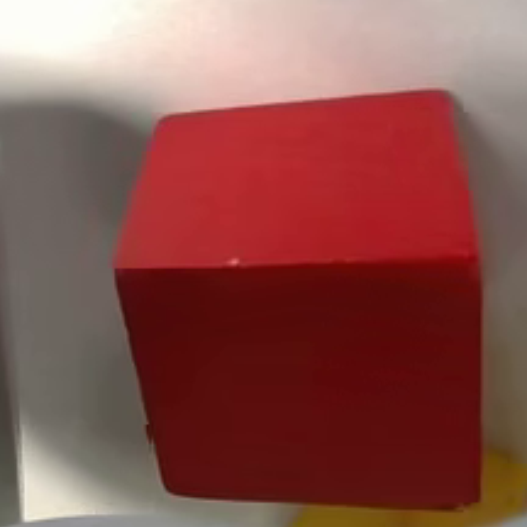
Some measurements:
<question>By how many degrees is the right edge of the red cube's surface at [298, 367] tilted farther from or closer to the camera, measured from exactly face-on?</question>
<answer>3° closer</answer>
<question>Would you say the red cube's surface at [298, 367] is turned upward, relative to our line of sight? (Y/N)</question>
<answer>N</answer>
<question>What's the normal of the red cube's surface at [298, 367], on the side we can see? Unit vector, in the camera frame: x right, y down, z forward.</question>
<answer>(-0.07, 0.55, -0.83)</answer>
